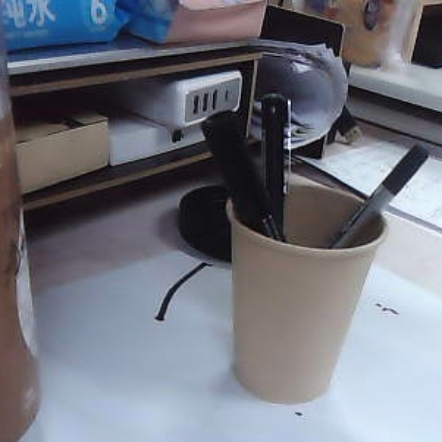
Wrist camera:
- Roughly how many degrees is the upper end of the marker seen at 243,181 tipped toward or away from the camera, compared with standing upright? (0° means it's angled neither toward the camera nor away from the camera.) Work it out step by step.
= Ends: upper 213,115; lower 272,244
Axis, lower to upper (right, down, forward): [-0.40, -0.80, -0.44]
Up: [0.08, -0.91, -0.41]
Result: Toward the camera by 6 deg
